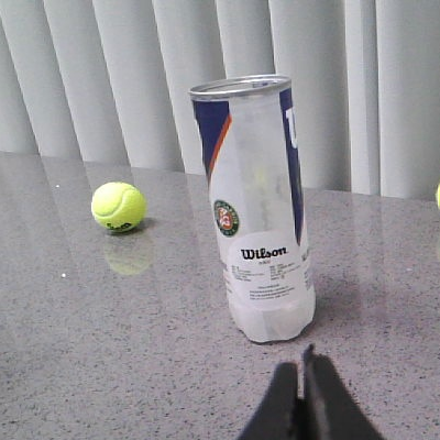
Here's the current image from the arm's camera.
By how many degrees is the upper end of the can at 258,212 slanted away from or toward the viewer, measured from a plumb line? Toward by 5°
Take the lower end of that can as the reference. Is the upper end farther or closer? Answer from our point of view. Closer
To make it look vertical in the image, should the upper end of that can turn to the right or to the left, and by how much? Turn it right by 9°
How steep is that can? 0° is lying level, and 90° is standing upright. 85°
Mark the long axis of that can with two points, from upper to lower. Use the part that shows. 236,78 and 278,340
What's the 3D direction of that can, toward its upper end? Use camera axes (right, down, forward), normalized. x=-0.17, y=-0.89, z=-0.42
